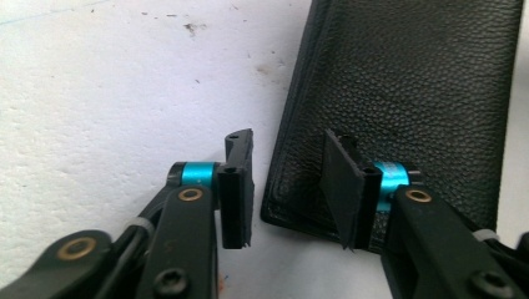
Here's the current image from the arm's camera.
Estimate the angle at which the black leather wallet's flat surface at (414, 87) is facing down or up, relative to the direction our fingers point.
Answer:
29° up
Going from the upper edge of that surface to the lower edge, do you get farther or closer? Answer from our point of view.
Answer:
closer
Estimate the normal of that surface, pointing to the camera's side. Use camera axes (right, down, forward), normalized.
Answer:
x=0.01, y=-0.19, z=-0.98
